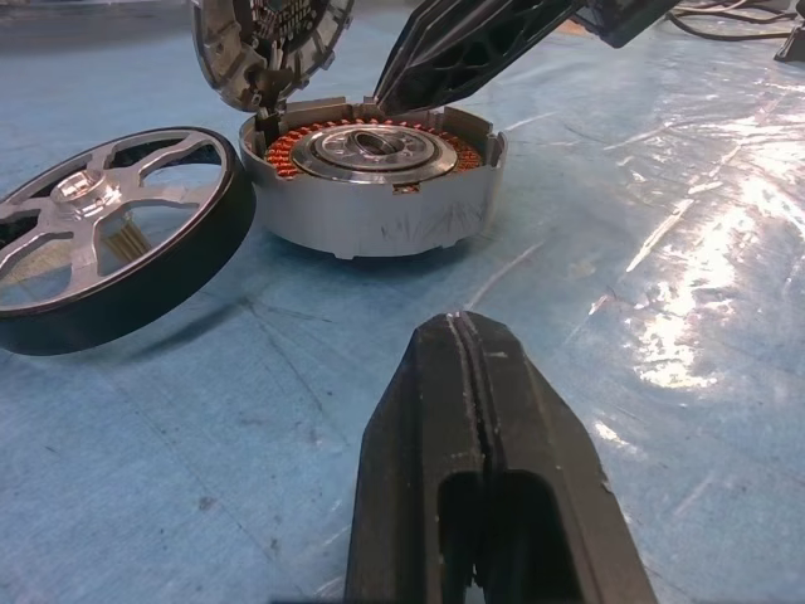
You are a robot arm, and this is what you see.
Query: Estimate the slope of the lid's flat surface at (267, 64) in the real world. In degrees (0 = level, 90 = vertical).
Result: 84°
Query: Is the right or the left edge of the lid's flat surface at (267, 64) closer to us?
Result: the left edge
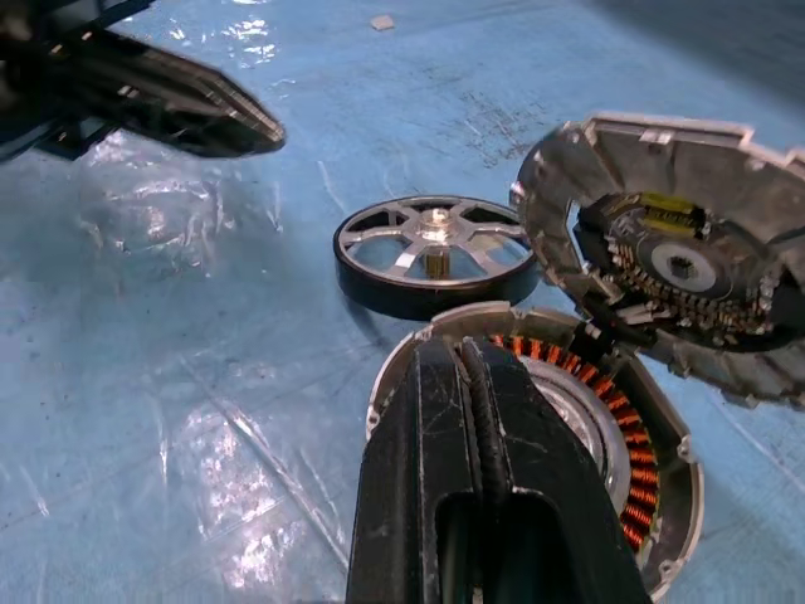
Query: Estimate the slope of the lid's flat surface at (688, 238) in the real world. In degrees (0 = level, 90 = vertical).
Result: 71°
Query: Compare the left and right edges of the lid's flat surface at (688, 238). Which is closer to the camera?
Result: the right edge
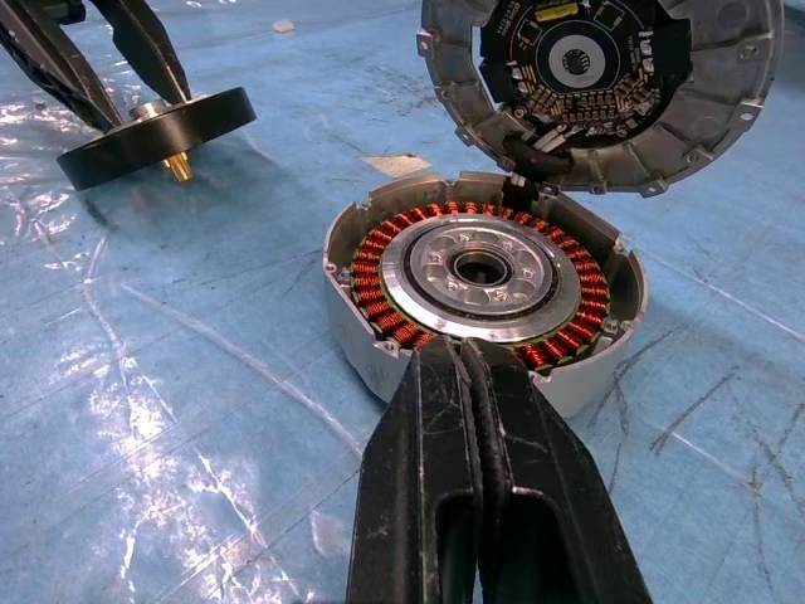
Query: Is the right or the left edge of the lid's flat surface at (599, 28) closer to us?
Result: the right edge
